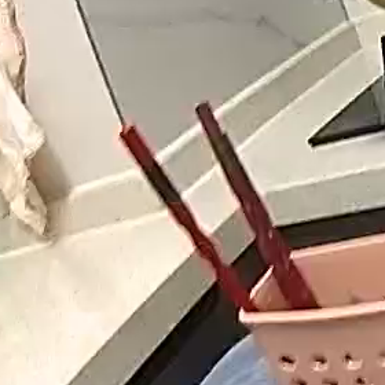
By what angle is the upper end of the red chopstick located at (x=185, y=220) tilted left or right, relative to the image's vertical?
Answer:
34 degrees left
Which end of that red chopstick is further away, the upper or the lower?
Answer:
the lower end
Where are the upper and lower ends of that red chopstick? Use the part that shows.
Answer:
(x=123, y=125) and (x=252, y=313)
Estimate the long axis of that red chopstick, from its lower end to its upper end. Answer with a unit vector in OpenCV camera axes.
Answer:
[-0.56, -0.79, -0.24]
